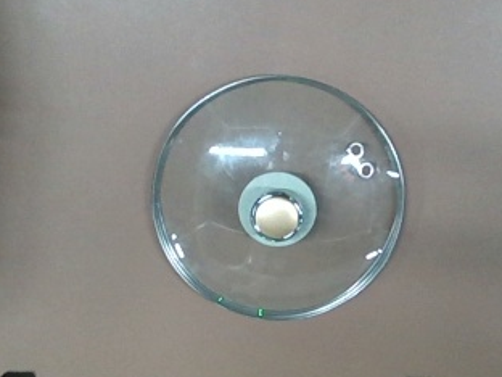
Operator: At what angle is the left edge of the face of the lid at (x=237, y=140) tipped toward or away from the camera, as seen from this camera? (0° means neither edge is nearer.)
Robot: away from the camera by 5 degrees
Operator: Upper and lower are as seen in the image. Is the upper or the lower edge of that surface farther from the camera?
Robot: the lower edge
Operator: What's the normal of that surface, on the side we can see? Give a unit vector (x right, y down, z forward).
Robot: x=-0.06, y=0.22, z=-0.97
